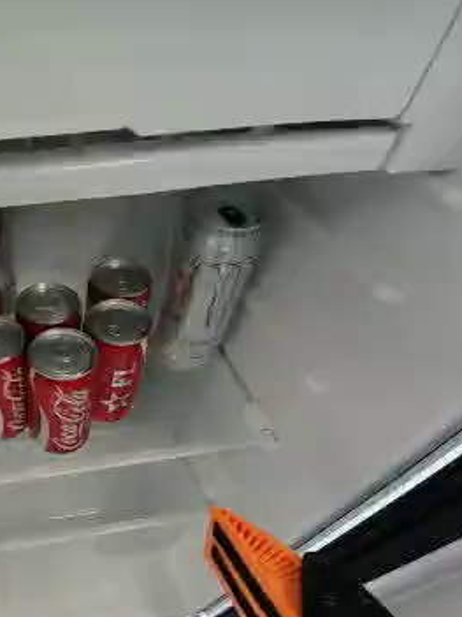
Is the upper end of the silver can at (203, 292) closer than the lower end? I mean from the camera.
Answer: yes
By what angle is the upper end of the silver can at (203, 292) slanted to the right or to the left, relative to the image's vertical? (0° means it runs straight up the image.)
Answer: 21 degrees to the right
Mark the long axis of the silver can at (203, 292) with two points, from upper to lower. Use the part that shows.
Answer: (237, 203) and (174, 369)
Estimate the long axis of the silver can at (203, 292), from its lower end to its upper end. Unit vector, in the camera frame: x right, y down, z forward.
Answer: (0.30, -0.78, -0.55)
